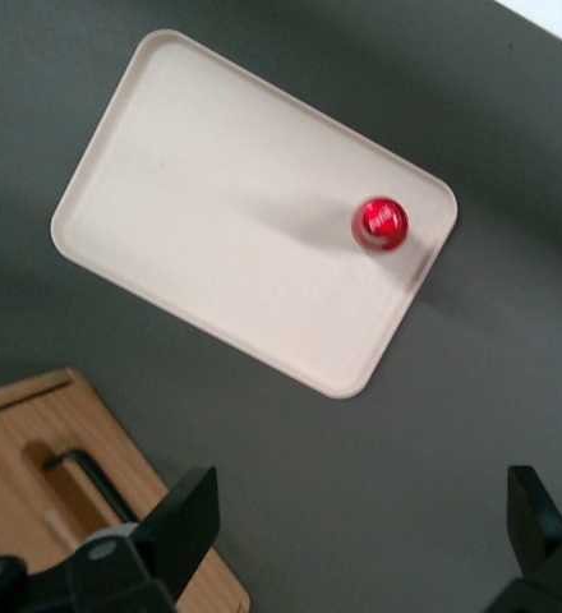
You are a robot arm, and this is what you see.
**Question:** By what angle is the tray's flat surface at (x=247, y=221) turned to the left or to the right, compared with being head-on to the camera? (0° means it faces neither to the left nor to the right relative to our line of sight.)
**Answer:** 13 degrees to the left

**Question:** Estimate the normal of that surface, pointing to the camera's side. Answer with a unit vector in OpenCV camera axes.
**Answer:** x=-0.16, y=0.08, z=-0.98

